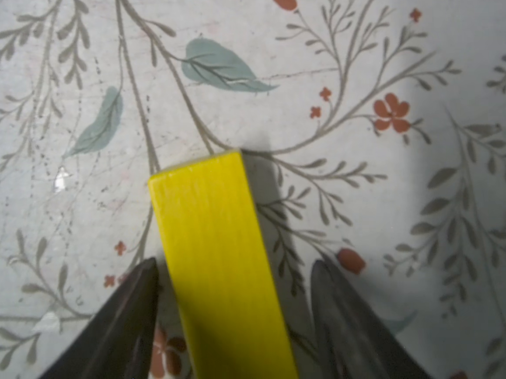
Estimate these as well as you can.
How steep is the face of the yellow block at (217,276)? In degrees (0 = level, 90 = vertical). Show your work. Normal (right, down, forward): [0.03, 0.22, -0.97]
Up: [0.04, 0.19, -0.98]
Result: 2 degrees
